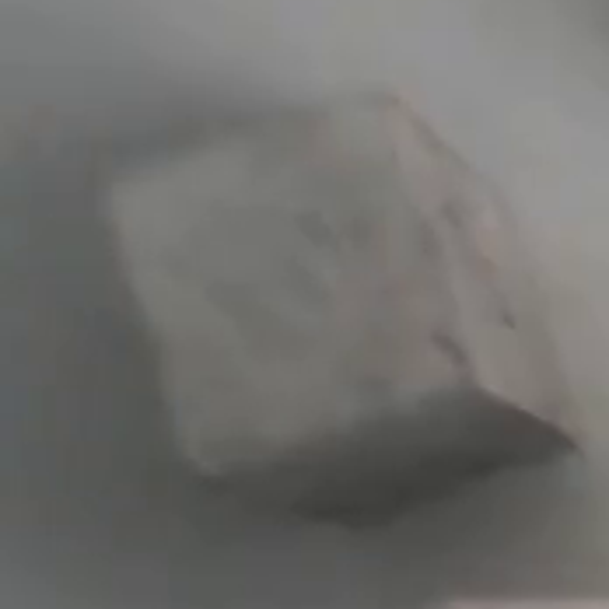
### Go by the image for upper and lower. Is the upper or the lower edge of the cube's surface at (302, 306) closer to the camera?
lower

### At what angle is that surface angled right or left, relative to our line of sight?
left by 28°

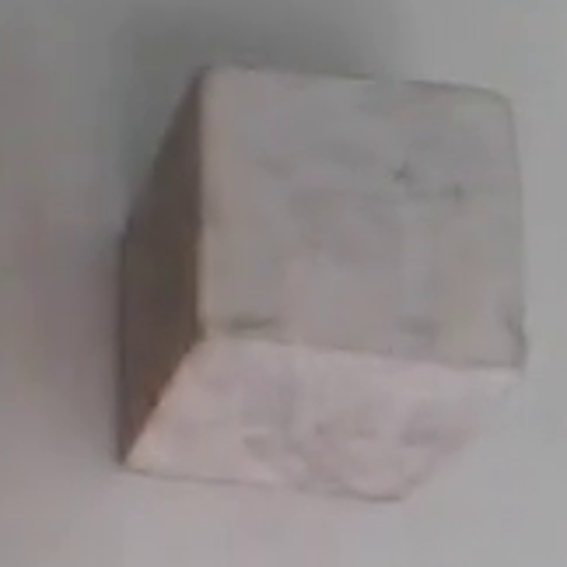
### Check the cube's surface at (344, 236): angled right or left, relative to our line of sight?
right

